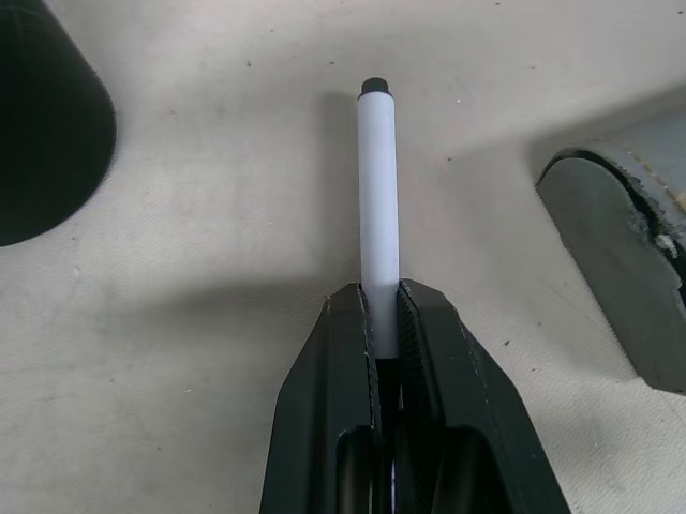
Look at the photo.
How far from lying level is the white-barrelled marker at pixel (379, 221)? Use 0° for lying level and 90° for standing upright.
1 degree

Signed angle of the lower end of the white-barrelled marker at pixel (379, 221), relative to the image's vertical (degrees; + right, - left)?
2

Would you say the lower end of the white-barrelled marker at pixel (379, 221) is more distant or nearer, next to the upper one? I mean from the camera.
nearer

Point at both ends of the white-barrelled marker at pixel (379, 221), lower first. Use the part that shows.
(384, 358) and (373, 78)

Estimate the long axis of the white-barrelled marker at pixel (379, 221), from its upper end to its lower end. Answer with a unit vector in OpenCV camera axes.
[0.01, 0.96, -0.29]

